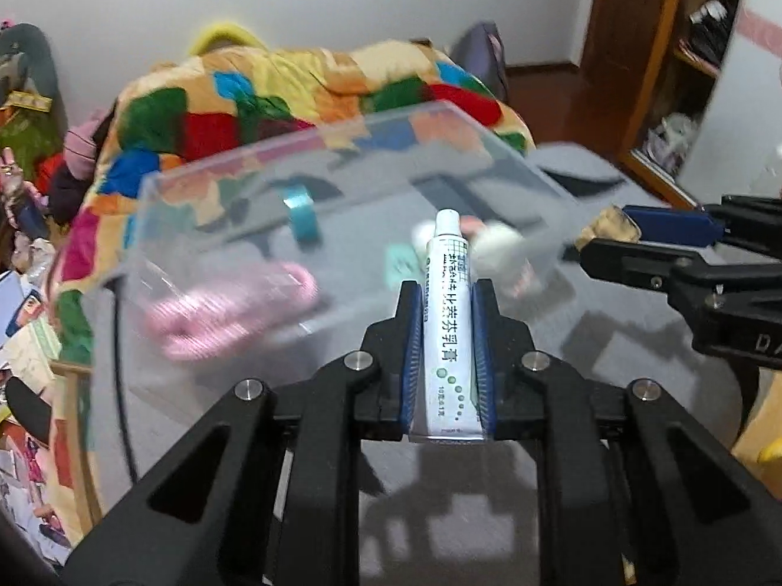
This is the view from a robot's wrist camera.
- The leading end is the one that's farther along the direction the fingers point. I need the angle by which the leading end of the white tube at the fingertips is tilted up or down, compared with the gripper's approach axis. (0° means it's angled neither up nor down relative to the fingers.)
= 29 degrees up.
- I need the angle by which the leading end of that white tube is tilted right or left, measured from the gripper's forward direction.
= 1 degree left.
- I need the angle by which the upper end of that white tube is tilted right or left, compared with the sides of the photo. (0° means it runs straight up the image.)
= 1 degree left.
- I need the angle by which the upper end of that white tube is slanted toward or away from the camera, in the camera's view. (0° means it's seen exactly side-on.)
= 29 degrees away from the camera.
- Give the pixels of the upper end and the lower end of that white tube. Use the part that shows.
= <445, 209> and <450, 440>
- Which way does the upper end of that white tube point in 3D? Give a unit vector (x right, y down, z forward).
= [0.08, -0.86, 0.51]
